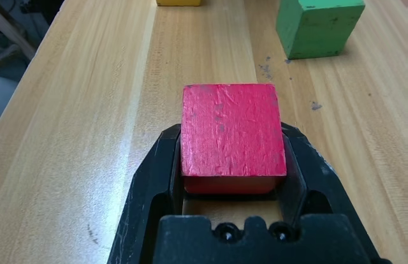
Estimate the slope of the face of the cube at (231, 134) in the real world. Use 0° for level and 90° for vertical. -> 13°
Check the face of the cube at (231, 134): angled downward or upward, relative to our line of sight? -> up
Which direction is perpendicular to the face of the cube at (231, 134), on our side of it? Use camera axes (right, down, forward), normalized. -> x=-0.03, y=-0.32, z=-0.95
